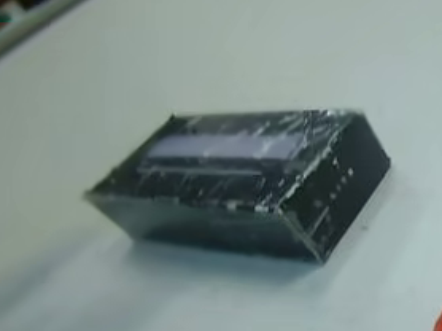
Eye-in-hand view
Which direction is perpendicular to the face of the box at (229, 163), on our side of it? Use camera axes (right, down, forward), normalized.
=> [-0.59, -0.71, -0.39]
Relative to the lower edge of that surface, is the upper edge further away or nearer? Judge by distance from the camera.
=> further away
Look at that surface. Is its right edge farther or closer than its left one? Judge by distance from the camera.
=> closer
